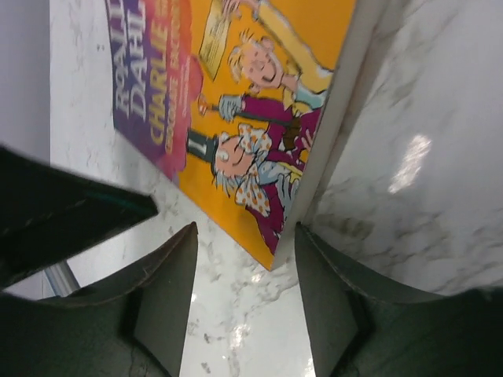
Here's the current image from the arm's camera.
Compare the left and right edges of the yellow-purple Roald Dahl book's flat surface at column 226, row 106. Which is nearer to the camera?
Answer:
Right.
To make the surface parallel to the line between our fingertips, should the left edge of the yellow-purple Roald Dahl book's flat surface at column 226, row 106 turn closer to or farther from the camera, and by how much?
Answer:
Turn it closer to the camera by 46°.
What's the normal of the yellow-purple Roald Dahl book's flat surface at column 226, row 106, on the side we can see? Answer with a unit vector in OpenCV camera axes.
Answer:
[-0.71, 0.22, -0.67]
